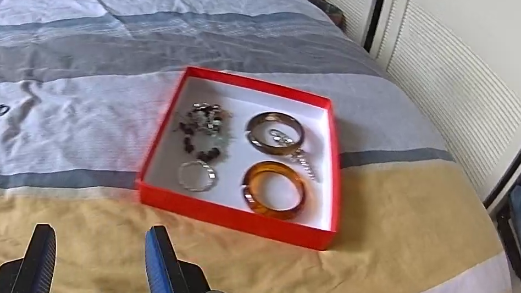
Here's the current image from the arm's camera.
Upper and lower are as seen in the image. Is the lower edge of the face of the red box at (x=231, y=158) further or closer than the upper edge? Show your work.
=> Normal (right, down, forward): (0.23, -0.66, -0.71)
Result: closer
